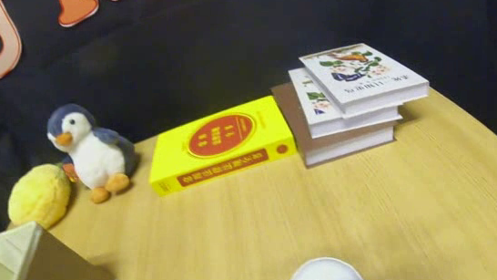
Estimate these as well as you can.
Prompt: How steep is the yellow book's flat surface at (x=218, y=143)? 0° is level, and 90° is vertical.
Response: 1°

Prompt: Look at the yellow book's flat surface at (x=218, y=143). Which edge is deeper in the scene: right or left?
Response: the left edge

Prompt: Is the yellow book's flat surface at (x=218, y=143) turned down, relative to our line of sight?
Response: nope

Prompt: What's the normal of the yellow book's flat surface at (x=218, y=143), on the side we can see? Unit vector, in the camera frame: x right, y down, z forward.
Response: (-0.31, -0.78, -0.54)

